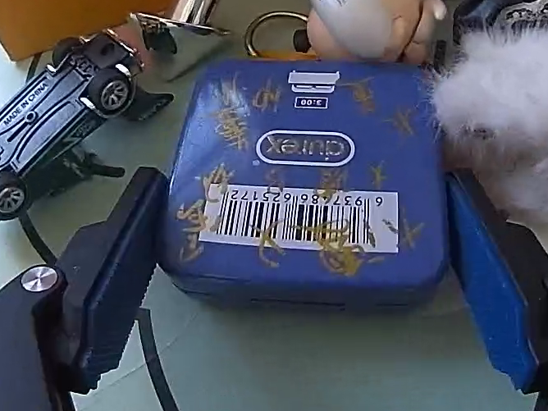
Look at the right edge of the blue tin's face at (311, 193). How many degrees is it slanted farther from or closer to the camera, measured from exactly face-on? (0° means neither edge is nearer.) closer by 4 degrees
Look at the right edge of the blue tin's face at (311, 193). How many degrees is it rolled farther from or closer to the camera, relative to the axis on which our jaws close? closer by 6 degrees
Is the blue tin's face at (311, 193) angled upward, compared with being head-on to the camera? yes
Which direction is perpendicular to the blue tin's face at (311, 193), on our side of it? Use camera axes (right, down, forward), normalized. (-0.13, -0.37, -0.92)
